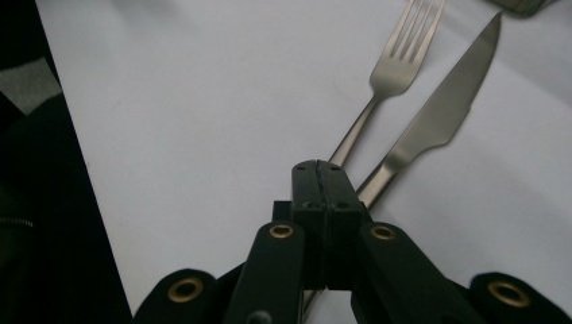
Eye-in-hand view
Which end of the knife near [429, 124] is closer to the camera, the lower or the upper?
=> The lower end
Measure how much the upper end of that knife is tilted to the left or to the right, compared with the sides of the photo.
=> 39 degrees to the right
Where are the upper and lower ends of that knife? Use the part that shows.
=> [514, 21] and [364, 204]
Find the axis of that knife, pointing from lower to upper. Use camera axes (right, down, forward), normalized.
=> [0.67, -0.70, 0.23]
